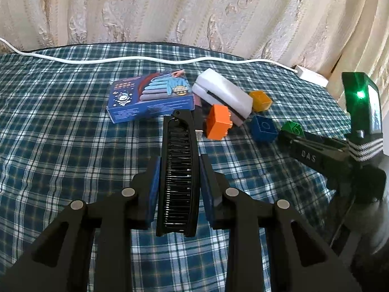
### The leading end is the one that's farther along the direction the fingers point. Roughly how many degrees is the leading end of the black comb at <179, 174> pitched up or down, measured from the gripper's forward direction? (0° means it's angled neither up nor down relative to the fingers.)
up by 32 degrees

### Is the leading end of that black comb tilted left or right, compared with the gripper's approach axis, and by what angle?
left by 1 degree

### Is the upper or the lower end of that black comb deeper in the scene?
the upper end

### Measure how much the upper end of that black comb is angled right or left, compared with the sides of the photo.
left by 1 degree

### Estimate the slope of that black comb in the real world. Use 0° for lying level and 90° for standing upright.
4 degrees

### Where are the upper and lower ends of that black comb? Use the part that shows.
<177, 109> and <180, 237>

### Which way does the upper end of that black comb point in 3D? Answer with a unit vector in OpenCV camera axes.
x=-0.07, y=-0.85, z=0.52

